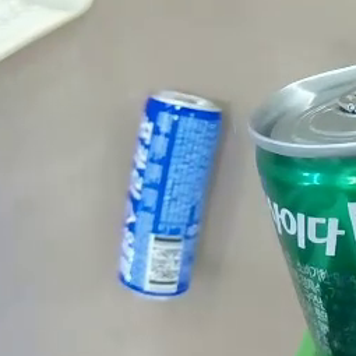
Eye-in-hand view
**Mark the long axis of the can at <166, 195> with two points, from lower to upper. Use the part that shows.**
<153, 297> and <185, 94>

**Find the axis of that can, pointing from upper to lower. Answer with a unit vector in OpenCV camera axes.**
[-0.17, 0.96, 0.23]

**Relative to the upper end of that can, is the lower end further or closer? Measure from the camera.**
further

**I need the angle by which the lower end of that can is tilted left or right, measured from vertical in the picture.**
9° left

